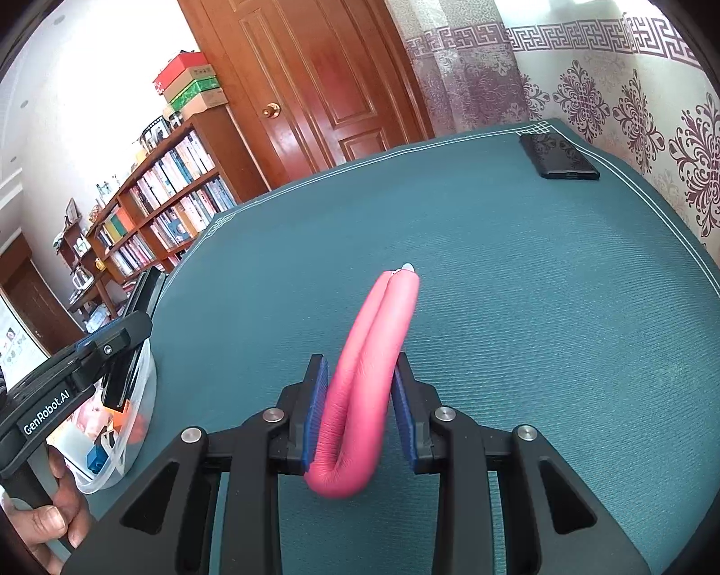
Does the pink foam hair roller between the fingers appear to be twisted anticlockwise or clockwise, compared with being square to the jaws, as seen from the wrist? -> Clockwise
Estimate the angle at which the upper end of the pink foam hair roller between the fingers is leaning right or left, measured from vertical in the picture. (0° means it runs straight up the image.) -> Right by 16 degrees
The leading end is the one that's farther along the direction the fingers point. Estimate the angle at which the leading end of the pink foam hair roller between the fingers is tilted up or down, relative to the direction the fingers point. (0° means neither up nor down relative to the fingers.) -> Up by 47 degrees
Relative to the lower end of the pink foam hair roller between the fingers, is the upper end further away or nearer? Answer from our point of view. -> Further away
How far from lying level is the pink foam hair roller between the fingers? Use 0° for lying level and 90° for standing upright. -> 10 degrees
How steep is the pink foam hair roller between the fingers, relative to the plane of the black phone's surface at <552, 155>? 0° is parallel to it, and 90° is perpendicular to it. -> 11 degrees
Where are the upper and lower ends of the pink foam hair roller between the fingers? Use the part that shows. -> <397, 260> and <328, 497>
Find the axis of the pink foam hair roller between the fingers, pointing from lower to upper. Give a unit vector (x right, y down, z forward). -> (0.27, -0.84, 0.48)
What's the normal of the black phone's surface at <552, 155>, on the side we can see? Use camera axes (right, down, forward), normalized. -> (-0.36, -0.70, -0.62)
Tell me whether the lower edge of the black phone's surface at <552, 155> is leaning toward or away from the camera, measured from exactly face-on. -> Toward
